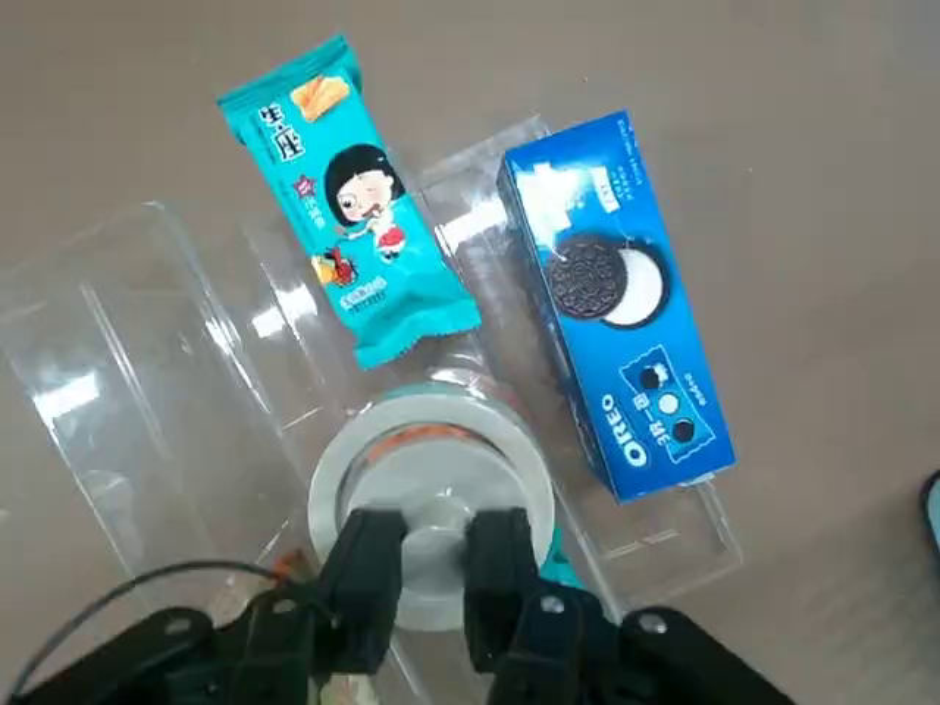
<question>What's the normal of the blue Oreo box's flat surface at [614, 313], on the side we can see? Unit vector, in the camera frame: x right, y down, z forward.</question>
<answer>[-0.01, 0.06, -1.00]</answer>
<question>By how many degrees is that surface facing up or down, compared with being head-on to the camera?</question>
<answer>0 degrees</answer>
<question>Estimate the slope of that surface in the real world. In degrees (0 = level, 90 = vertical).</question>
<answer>1 degree</answer>
